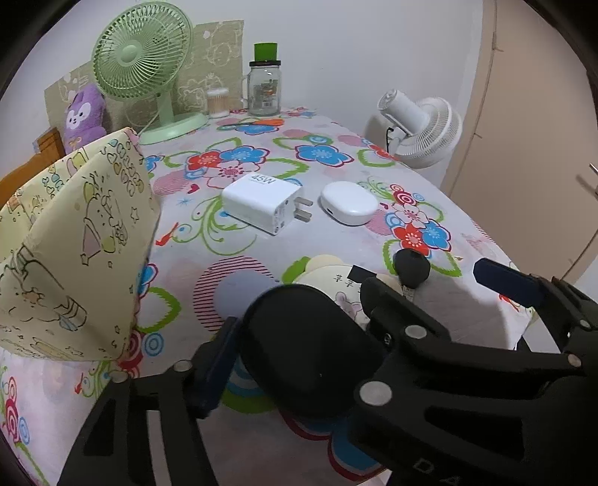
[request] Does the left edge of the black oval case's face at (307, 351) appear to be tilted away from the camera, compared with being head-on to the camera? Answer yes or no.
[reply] Yes.
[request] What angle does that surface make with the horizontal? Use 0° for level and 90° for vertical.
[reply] 19°.
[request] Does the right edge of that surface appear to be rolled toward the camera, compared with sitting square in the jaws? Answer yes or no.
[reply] Yes.
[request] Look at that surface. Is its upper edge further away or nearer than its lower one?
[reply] Further away.
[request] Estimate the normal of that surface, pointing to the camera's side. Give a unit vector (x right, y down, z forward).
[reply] x=-0.27, y=-0.61, z=-0.74
